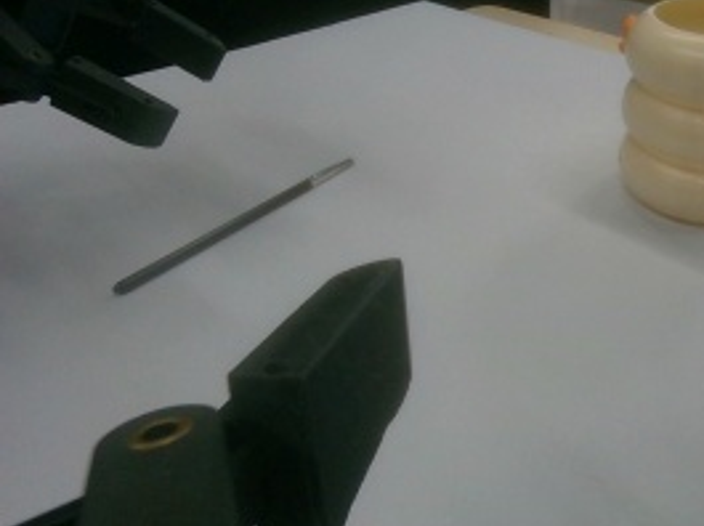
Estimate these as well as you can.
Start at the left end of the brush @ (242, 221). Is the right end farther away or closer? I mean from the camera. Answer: Farther away
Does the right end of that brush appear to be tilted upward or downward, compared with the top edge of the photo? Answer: Up
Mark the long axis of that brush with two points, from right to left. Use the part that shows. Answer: (351, 160) and (114, 293)
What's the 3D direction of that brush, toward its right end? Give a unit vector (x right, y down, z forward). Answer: [0.72, -0.54, 0.44]
